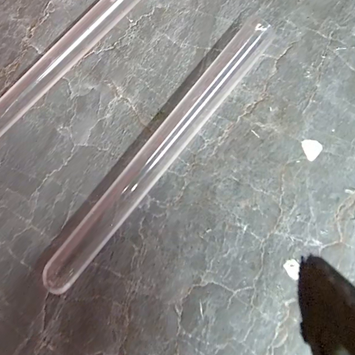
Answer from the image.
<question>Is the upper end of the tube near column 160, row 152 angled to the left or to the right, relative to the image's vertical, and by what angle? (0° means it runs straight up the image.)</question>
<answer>to the right by 39°</answer>
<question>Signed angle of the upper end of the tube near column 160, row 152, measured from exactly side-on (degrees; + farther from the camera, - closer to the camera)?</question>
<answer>6</answer>
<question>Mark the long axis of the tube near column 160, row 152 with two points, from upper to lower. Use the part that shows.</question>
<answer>column 266, row 22 and column 47, row 289</answer>
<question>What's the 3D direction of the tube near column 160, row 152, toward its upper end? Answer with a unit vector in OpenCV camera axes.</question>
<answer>x=0.66, y=-0.75, z=0.08</answer>
